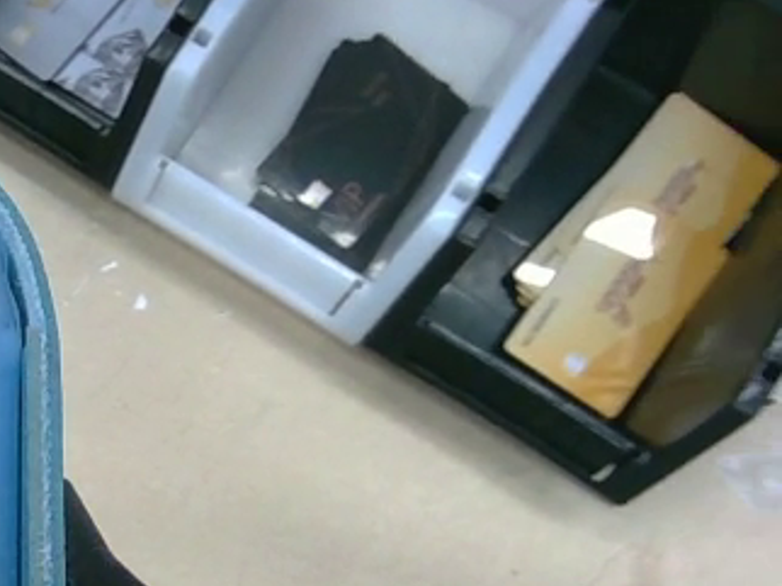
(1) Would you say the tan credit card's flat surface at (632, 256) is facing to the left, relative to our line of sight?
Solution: No.
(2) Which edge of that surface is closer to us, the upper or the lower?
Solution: Lower.
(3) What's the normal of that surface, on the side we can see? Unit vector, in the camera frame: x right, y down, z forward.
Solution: [0.28, -0.18, -0.94]
